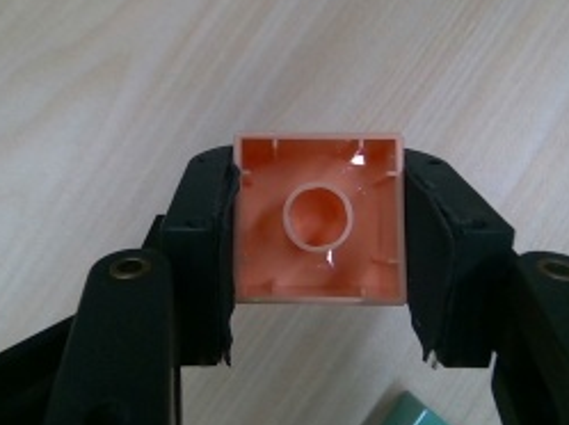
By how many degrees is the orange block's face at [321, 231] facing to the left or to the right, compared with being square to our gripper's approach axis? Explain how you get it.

Normal (right, down, forward): x=0.01, y=-0.13, z=-0.99
Fingers: x=-0.02, y=-0.39, z=0.92
Result: 1 degree left

